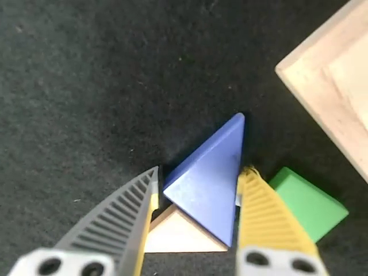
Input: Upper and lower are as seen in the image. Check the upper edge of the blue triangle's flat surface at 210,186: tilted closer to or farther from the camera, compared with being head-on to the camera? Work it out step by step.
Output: Normal (right, down, forward): [0.08, 0.40, -0.91]
Result: Closer.
